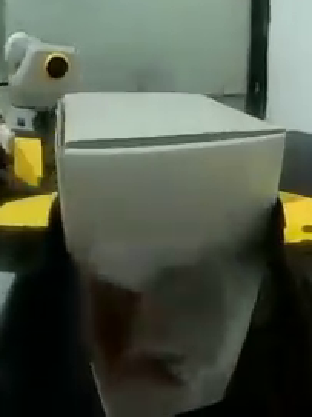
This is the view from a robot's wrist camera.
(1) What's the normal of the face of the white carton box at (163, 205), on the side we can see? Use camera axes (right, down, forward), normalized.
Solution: (0.21, 0.49, -0.84)
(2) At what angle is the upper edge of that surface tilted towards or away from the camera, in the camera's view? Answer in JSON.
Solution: {"direction": "towards", "degrees": 30}
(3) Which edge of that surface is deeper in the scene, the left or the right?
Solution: the right edge
